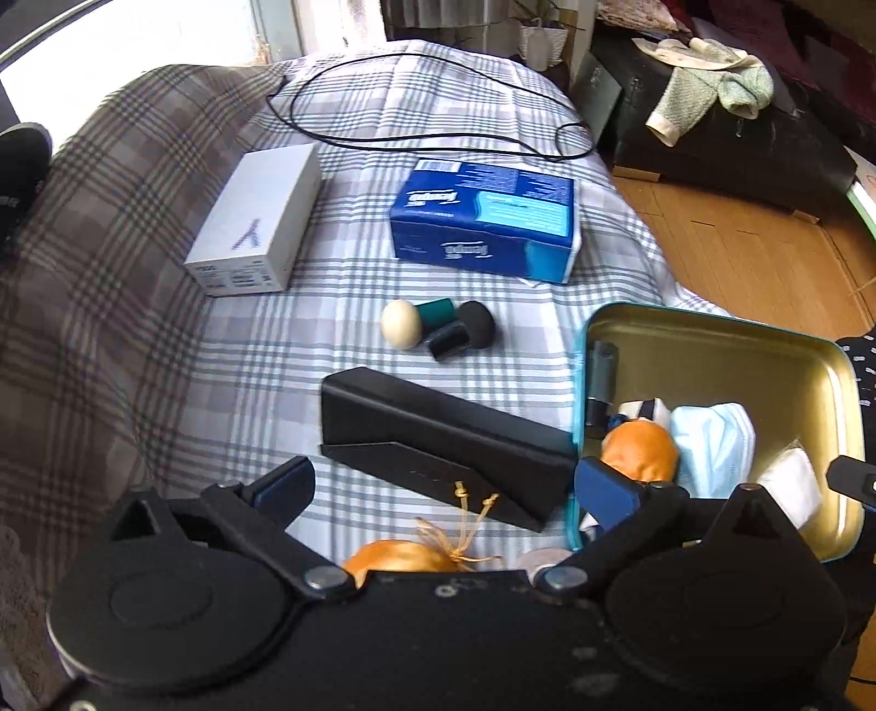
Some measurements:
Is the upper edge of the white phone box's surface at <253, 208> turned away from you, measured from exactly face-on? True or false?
true
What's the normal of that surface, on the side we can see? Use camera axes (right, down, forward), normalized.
[-0.03, -0.49, -0.87]
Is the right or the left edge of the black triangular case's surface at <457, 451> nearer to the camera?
right
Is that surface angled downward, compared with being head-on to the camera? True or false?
true
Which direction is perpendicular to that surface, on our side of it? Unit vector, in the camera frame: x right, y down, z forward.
[-0.30, 0.38, -0.87]
